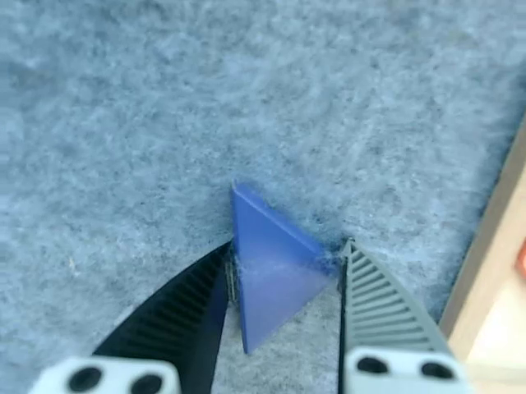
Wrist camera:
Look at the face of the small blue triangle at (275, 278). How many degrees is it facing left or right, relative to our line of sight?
right by 6°

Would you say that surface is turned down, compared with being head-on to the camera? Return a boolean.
true

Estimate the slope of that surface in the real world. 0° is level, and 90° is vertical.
4°

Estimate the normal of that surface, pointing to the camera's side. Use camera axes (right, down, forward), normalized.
x=0.05, y=0.42, z=-0.91

